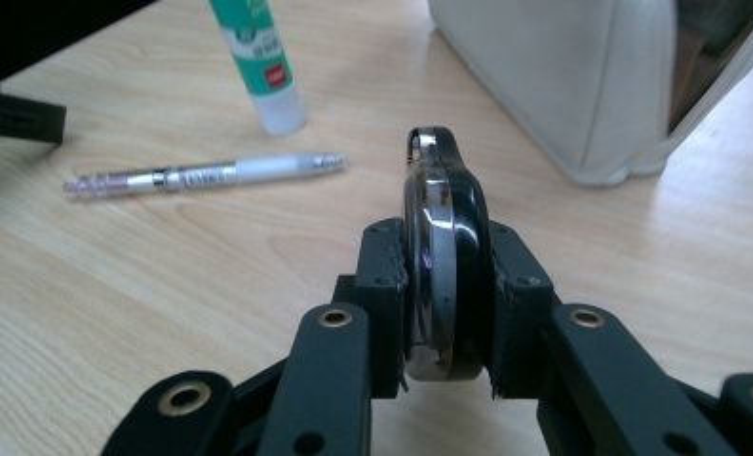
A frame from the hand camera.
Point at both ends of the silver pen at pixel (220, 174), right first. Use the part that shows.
(345, 161) and (63, 190)
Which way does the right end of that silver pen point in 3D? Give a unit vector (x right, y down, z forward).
[0.98, -0.08, -0.15]
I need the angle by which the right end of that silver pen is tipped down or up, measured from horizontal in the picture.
Up by 6 degrees
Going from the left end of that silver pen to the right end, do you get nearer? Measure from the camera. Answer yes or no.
Yes
